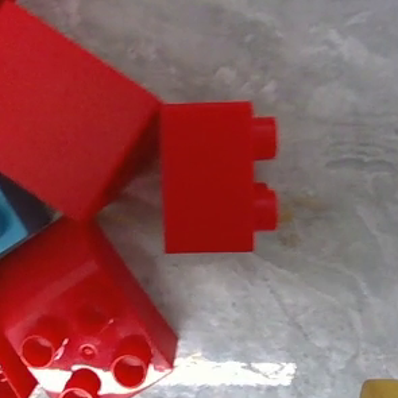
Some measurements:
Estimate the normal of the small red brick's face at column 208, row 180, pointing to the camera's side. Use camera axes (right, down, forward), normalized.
x=0.00, y=0.13, z=-0.99
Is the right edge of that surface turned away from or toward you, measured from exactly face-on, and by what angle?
1 degree away from me
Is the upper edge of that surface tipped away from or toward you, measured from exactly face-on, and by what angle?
5 degrees toward me
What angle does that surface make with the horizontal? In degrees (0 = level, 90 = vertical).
1 degree
